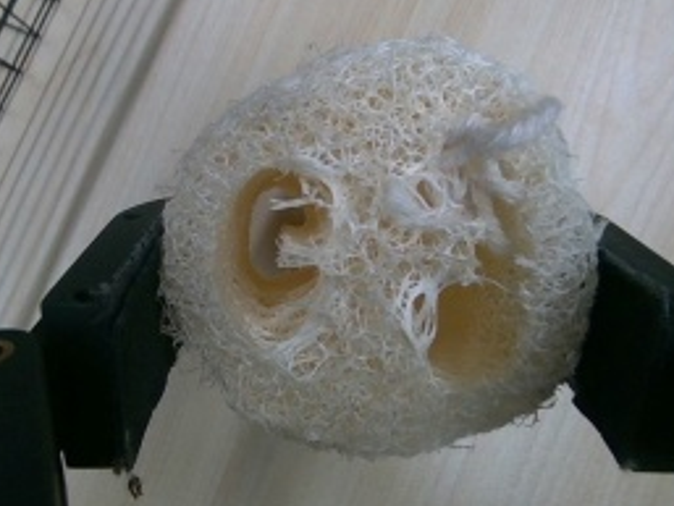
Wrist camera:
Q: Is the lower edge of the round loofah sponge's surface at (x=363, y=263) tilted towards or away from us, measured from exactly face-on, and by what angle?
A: Away by 15°
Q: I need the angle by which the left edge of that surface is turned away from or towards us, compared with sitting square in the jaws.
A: Away by 7°
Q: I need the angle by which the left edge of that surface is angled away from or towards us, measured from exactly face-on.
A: Away by 1°
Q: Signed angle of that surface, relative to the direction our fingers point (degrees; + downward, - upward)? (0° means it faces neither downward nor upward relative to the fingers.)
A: -9
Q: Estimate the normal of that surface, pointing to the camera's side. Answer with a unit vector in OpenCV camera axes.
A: (-0.06, 0.23, -0.97)
